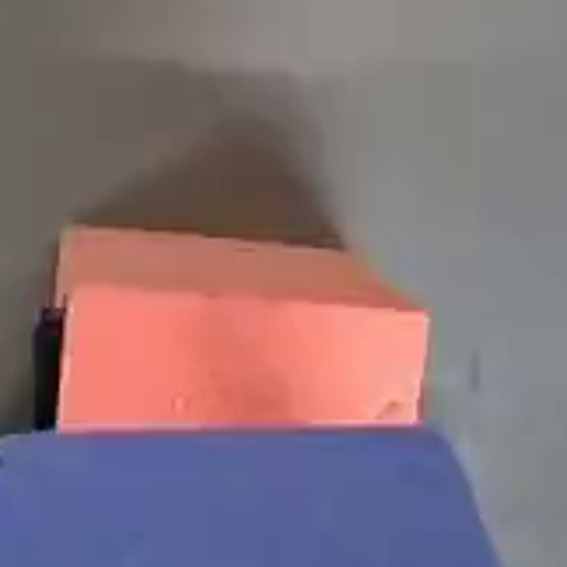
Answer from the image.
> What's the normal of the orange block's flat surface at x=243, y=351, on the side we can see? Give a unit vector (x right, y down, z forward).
(0.17, 0.11, -0.98)
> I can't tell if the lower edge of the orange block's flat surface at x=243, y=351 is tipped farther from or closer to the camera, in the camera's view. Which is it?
farther
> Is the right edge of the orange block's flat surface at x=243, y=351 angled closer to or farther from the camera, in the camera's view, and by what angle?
8° farther
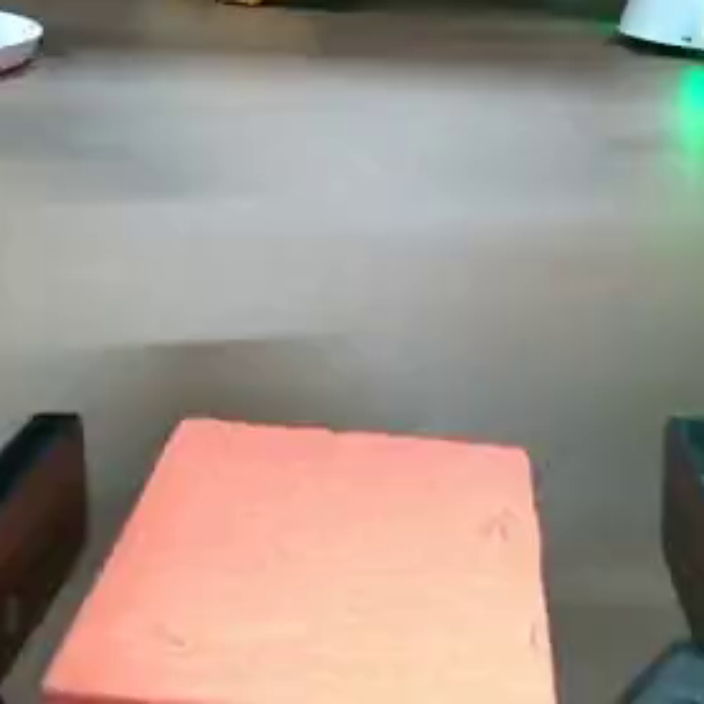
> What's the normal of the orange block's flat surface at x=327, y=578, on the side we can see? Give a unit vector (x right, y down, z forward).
(0.04, -0.88, -0.48)
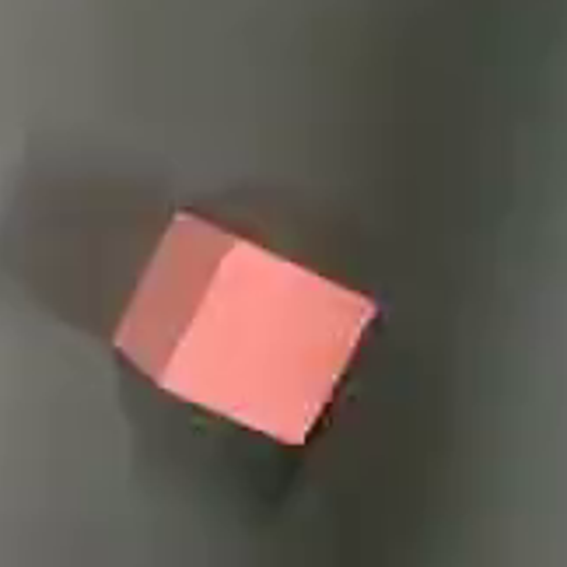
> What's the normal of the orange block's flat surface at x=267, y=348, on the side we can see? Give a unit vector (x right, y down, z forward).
(0.37, 0.22, -0.90)
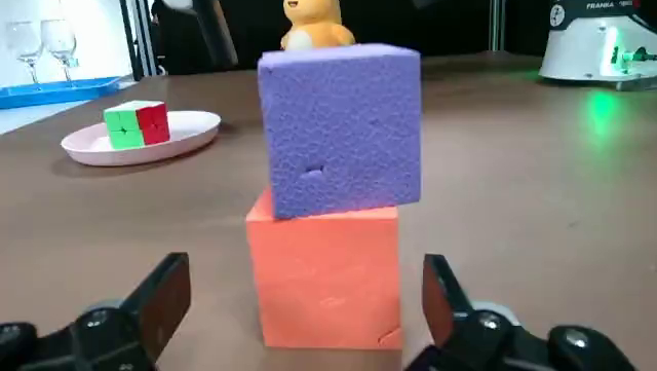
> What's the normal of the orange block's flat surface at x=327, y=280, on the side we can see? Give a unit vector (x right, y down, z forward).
(-0.06, 0.45, -0.89)
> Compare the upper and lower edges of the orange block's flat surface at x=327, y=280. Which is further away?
lower
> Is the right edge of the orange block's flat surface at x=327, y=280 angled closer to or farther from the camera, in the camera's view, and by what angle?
5° closer
